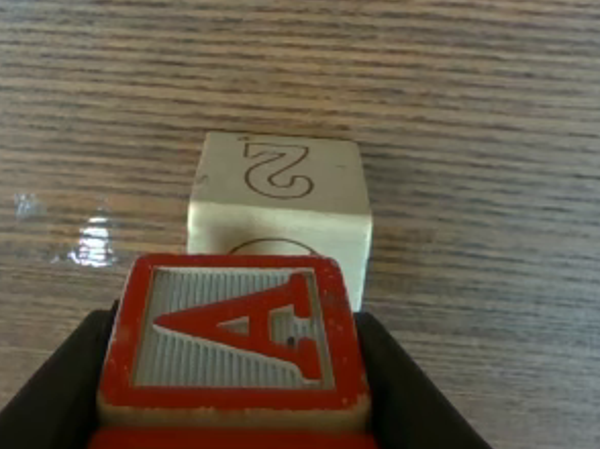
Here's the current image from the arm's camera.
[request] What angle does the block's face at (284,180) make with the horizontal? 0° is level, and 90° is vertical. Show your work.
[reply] Normal (right, down, forward): [0.10, -0.82, -0.56]
Up: [0.01, 0.53, -0.85]
Result: 88°
